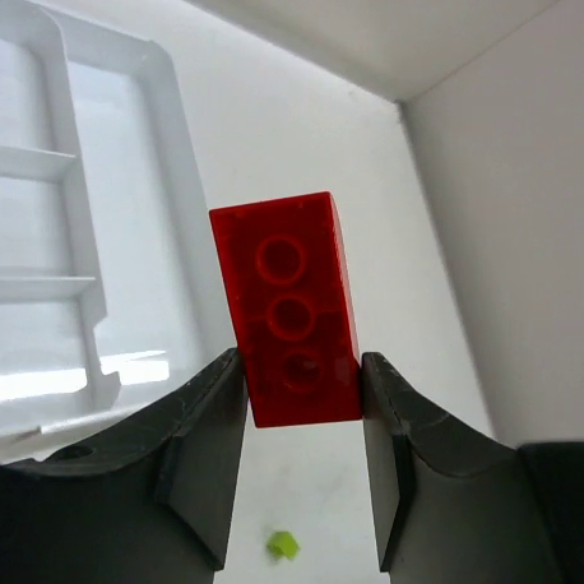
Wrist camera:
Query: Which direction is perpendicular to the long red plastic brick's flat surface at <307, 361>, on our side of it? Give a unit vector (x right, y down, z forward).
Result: [-0.15, 0.25, -0.96]
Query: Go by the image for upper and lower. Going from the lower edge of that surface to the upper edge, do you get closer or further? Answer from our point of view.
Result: closer
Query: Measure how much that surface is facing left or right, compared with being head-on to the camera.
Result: left by 7 deg
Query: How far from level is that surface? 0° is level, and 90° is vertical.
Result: 62 deg
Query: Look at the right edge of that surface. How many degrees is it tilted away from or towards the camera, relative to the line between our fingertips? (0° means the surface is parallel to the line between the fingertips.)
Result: towards by 4 deg
